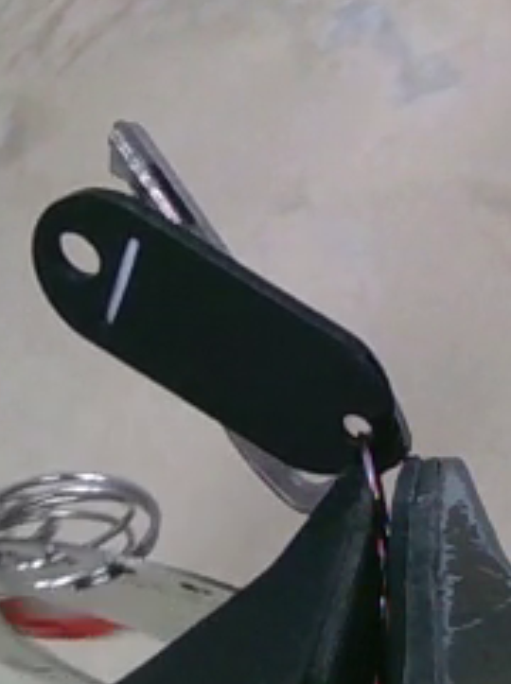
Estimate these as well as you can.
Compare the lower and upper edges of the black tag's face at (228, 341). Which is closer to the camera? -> the upper edge
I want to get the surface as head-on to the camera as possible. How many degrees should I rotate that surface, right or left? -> turn it right by 13 degrees
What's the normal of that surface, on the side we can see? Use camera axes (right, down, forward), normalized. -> (-0.19, 0.18, -0.96)
